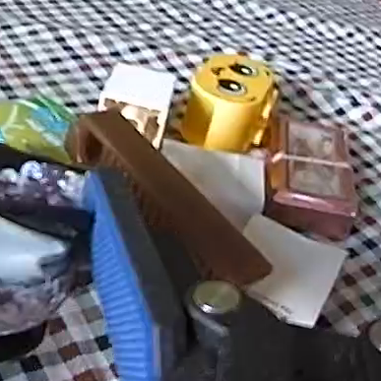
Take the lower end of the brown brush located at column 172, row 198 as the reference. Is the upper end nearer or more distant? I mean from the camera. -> more distant
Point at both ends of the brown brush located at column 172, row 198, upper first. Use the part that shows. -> column 84, row 111 and column 258, row 285
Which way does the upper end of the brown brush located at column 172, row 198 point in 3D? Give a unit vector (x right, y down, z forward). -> [-0.60, -0.57, 0.56]
